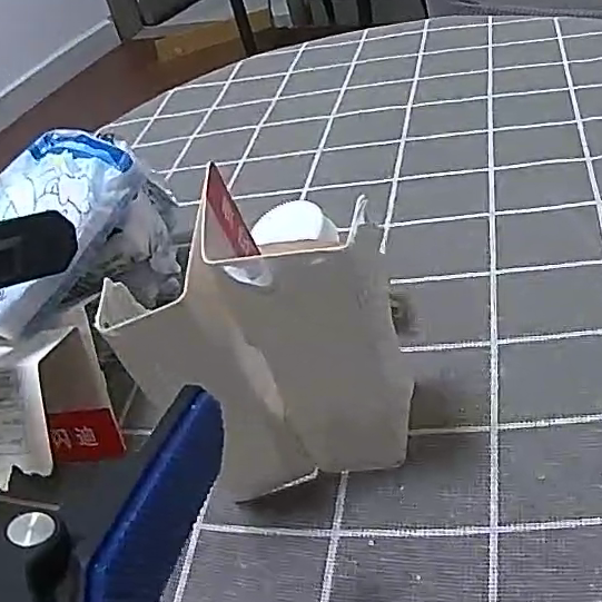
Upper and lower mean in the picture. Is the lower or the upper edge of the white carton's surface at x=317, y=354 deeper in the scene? Lower
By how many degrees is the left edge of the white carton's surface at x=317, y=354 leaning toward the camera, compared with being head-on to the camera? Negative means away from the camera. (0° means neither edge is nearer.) 3
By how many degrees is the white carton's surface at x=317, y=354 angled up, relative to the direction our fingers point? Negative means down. -18
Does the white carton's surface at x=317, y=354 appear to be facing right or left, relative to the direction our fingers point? Right
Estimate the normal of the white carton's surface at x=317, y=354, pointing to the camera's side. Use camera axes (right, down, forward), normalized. x=0.01, y=0.65, z=-0.76
